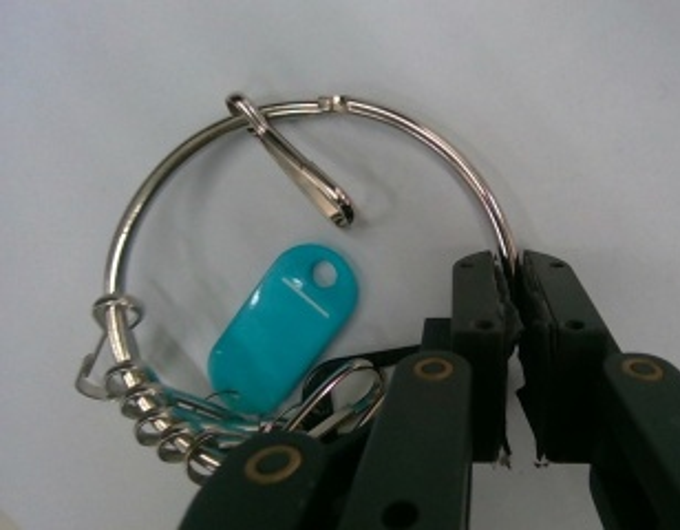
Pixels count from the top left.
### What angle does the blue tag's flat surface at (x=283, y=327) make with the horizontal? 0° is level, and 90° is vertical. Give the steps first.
Normal (right, down, forward): x=-0.29, y=0.07, z=-0.95
Up: x=-0.33, y=0.17, z=-0.93
Result: 6°

